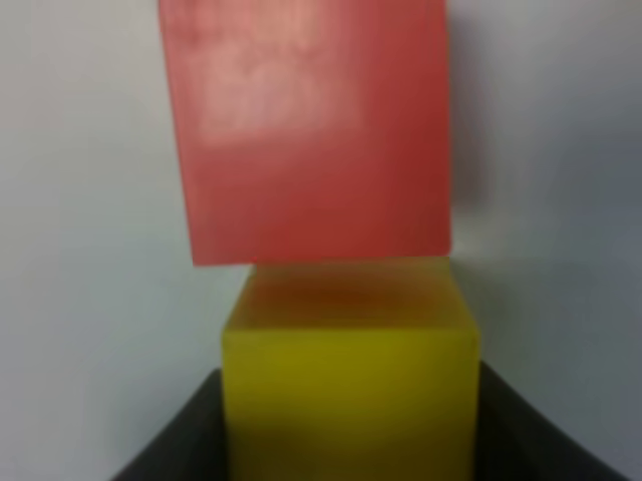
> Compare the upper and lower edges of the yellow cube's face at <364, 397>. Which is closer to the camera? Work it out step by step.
Normal (right, down, forward): [-0.02, 0.18, -0.98]
Result: Upper.
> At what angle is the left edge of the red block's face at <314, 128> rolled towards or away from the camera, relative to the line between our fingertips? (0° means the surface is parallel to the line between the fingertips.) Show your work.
Normal (right, down, forward): [-0.08, 0.30, -0.95]
Line between the fingertips: [1.00, 0.01, 0.03]
Result: Away by 6 deg.
